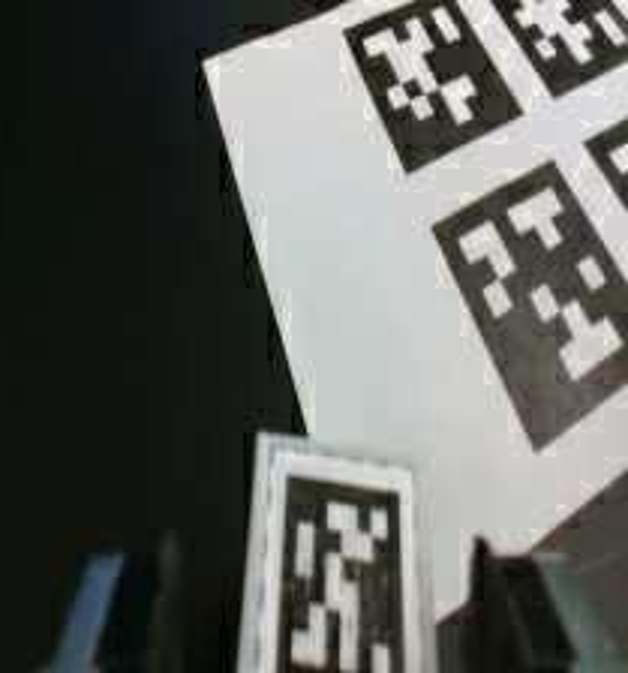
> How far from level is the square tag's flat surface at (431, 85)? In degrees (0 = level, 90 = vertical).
0°
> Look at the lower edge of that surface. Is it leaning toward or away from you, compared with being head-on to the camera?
toward
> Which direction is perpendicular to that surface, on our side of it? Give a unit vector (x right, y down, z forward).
(0.05, -0.60, -0.80)
